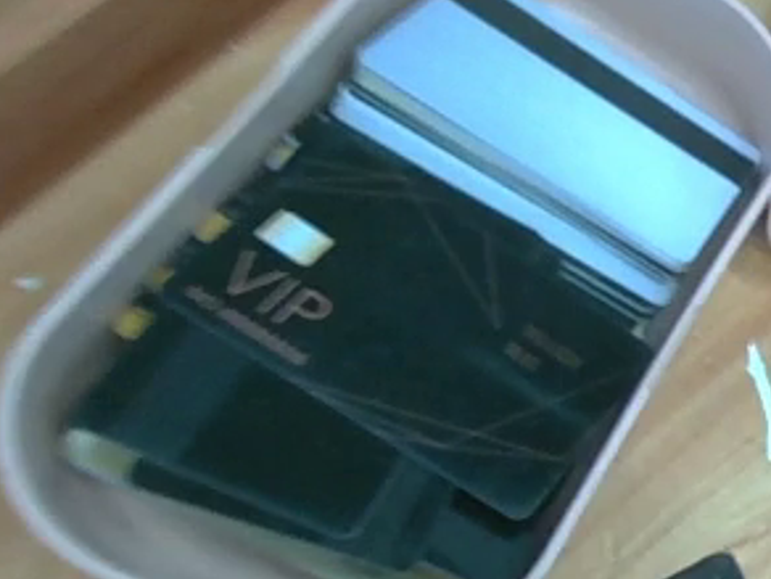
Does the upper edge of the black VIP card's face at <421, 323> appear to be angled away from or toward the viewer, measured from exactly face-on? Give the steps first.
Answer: Normal (right, down, forward): (0.02, -0.42, -0.91)
Result: away from the viewer
